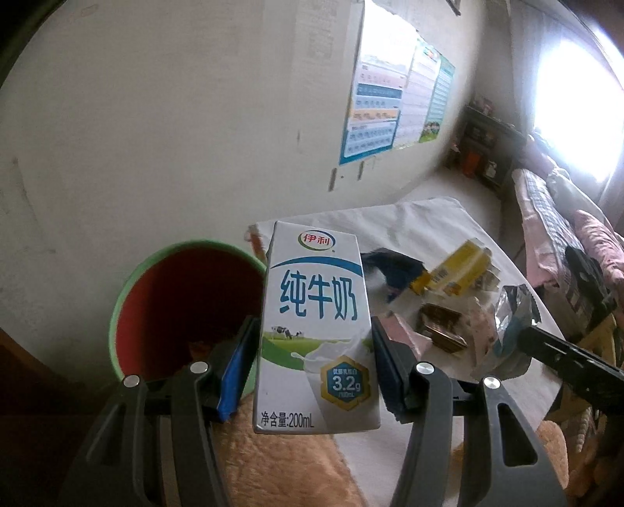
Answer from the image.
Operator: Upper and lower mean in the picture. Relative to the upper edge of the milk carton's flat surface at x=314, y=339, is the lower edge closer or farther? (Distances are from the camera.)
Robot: Closer.
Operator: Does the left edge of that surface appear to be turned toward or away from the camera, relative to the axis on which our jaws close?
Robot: Toward.
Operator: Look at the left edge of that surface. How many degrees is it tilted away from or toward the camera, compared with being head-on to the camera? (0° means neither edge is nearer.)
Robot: Toward by 14 degrees.
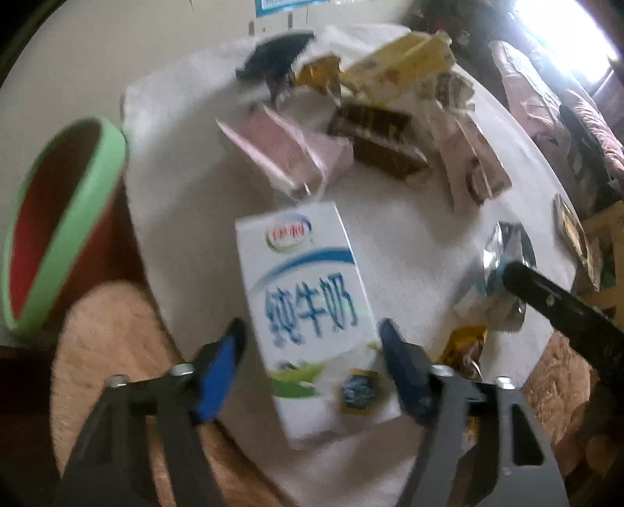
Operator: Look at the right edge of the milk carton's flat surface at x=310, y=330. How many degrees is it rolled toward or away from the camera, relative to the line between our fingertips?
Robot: Away by 4 degrees.
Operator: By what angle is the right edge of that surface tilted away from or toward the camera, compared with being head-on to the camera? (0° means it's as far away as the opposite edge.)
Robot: Away by 4 degrees.
